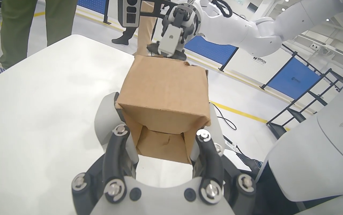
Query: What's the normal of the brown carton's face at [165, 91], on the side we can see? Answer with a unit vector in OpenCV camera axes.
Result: (0.12, -0.54, -0.83)
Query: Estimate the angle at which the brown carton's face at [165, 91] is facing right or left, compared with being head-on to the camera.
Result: right by 6°
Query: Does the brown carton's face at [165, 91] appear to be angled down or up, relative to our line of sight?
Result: up
